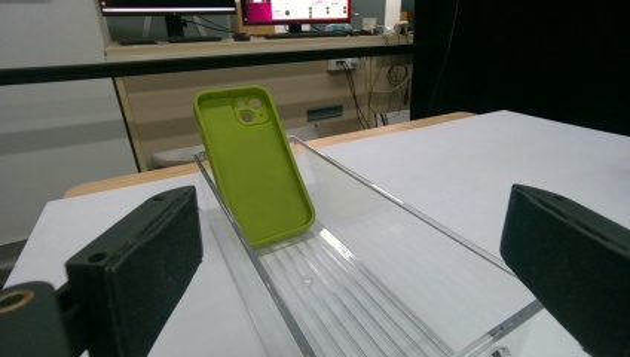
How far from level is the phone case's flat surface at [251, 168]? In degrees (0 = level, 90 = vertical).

47°.

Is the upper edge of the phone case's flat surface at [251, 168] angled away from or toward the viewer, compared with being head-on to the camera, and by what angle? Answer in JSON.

{"direction": "away", "degrees": 23}

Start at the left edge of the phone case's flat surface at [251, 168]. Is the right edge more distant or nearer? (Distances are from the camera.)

More distant.

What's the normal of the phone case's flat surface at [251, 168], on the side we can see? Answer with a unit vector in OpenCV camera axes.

(0.32, -0.36, -0.88)

